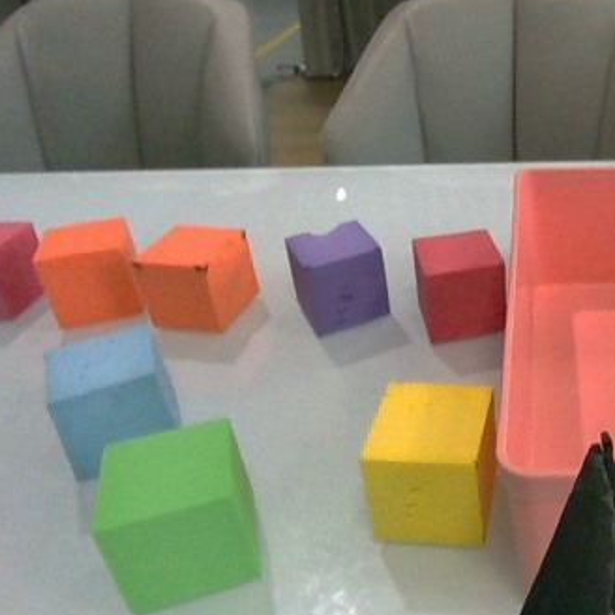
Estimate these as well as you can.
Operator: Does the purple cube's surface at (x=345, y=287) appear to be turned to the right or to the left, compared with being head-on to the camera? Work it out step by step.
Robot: Normal (right, down, forward): x=0.26, y=0.49, z=-0.83
Result: Right.
